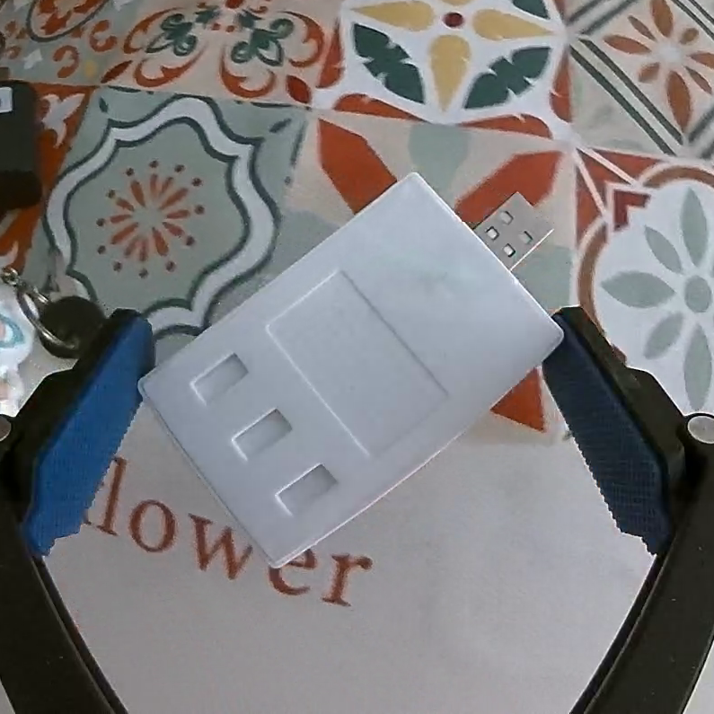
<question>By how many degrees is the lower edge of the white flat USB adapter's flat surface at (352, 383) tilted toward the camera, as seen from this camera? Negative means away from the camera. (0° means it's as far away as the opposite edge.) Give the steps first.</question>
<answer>Normal (right, down, forward): x=-0.04, y=-0.08, z=-1.00
Result: 2</answer>
